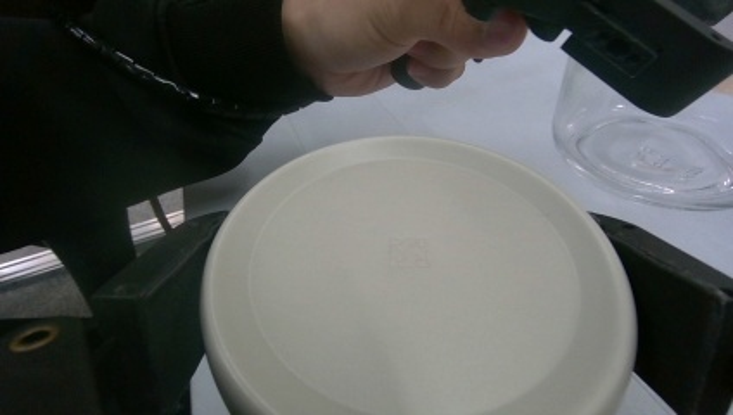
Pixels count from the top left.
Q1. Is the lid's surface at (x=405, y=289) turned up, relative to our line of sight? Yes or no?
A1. Yes

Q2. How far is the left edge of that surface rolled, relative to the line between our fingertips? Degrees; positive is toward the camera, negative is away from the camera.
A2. -1

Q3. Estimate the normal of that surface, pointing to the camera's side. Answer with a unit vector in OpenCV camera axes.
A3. (-0.01, -0.67, -0.74)

